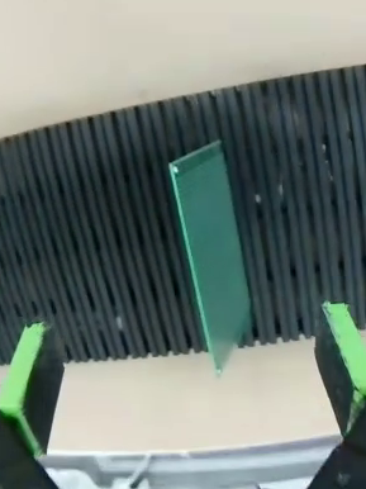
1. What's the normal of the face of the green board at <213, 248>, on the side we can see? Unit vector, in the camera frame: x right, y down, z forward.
x=0.91, y=-0.03, z=-0.42
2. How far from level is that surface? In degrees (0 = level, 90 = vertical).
76 degrees
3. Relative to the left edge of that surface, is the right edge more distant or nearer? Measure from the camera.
More distant
